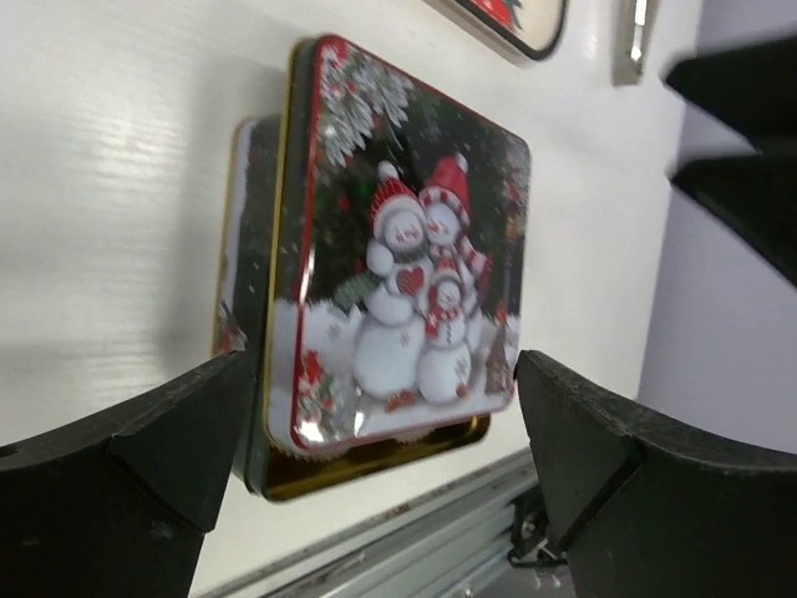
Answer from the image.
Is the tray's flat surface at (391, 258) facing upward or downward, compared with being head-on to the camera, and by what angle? 1° down.
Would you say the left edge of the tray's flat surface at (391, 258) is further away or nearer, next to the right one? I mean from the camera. Nearer.
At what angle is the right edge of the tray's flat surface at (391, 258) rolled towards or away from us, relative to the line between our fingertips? 46° away.
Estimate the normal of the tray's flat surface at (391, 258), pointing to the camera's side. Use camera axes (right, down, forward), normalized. (0.71, 0.07, -0.70)
